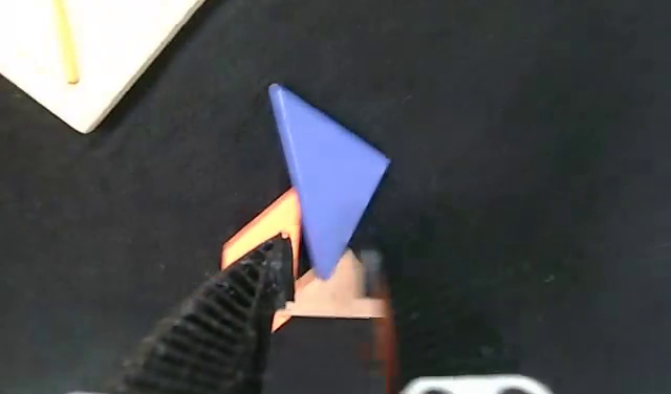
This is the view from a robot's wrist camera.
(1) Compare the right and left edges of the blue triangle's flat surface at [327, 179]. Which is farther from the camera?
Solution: Right
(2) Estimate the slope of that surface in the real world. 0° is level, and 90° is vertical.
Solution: 15 degrees
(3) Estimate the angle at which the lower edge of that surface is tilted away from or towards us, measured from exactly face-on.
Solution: 7 degrees away
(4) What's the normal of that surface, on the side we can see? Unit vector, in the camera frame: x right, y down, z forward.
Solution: x=0.38, y=0.14, z=-0.92
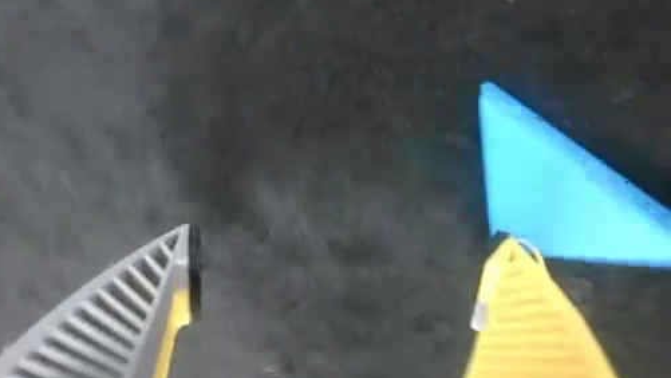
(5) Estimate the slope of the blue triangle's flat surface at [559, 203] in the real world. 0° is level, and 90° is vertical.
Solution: 9 degrees
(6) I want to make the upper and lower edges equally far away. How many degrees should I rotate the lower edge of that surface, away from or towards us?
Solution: Turn it 27 degrees towards us
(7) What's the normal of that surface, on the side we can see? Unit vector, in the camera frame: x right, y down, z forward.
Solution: x=-0.13, y=0.44, z=-0.89
